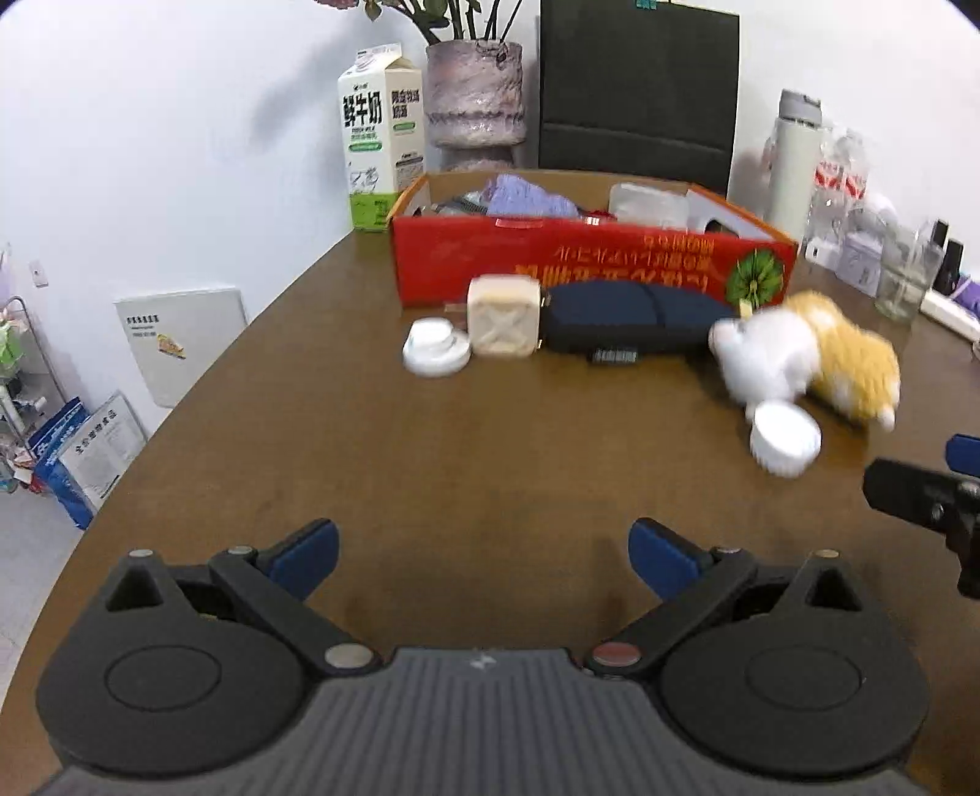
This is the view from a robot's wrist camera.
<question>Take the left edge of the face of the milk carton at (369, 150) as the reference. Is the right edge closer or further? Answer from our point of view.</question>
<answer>closer</answer>
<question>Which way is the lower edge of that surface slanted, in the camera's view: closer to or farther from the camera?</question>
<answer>farther</answer>
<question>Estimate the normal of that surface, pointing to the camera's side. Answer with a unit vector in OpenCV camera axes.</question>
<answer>(-0.44, 0.54, -0.72)</answer>
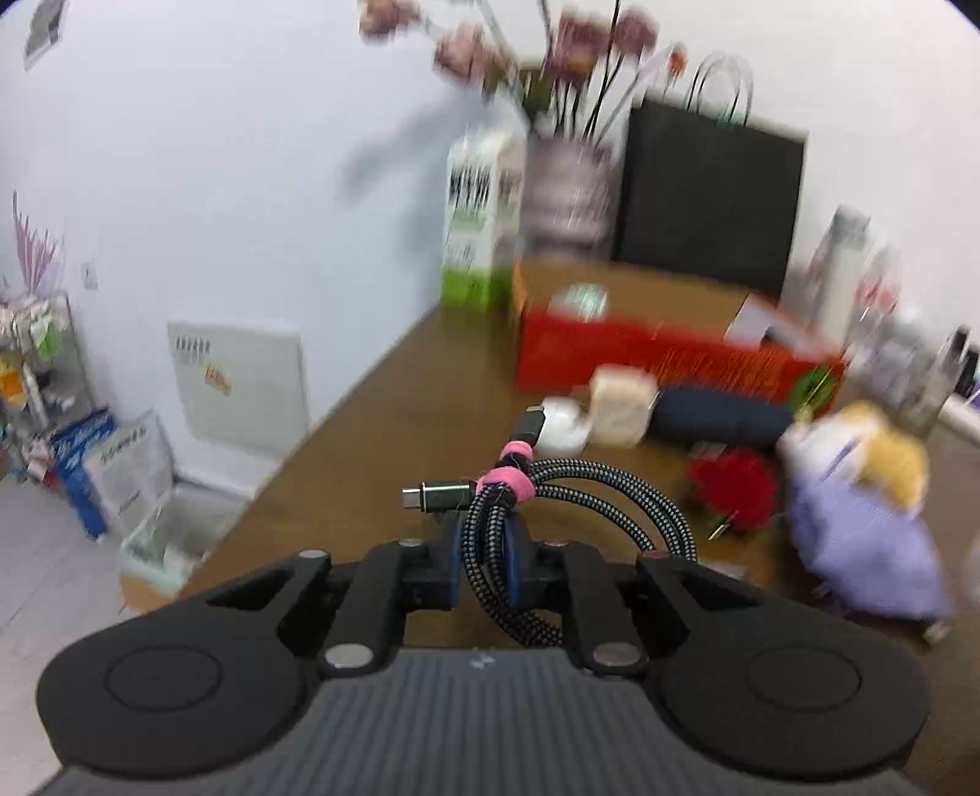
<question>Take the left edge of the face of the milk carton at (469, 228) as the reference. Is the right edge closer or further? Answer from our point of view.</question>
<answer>closer</answer>
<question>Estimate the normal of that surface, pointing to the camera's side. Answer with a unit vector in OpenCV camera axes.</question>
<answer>(-0.49, 0.37, -0.79)</answer>
